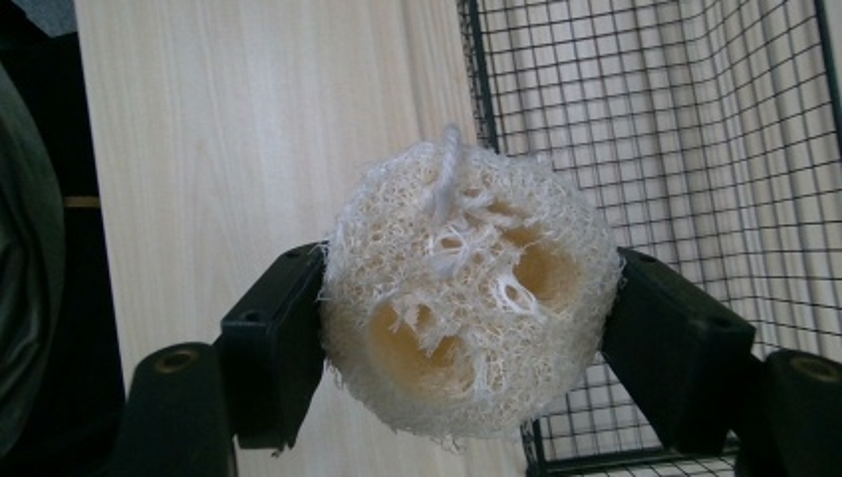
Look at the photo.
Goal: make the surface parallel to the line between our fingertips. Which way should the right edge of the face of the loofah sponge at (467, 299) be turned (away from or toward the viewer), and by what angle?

Turn it 3° away from the viewer

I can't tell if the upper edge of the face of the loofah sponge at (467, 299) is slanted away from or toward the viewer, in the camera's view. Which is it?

Toward

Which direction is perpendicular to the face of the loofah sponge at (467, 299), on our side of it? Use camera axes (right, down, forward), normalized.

(-0.04, 0.15, -0.99)

